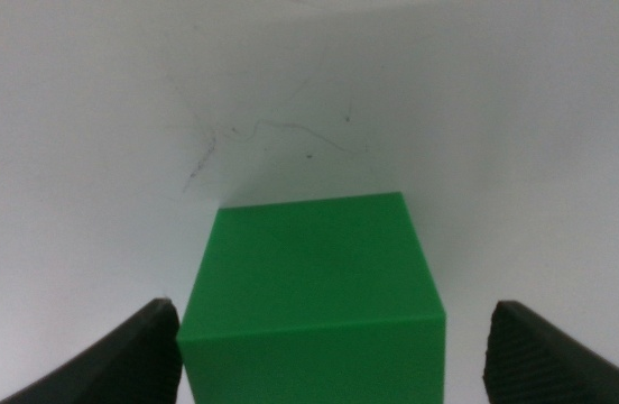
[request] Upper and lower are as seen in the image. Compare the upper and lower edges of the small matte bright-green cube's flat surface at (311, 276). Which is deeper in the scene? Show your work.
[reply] Normal (right, down, forward): x=-0.08, y=-0.89, z=-0.46
Result: The upper edge
